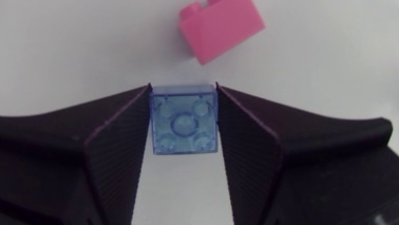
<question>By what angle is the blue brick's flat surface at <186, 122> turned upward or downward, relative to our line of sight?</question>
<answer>20° down.</answer>
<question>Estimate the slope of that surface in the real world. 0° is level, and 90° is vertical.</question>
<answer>3°.</answer>
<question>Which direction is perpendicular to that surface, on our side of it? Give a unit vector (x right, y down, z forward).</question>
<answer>x=0.08, y=0.31, z=-0.95</answer>
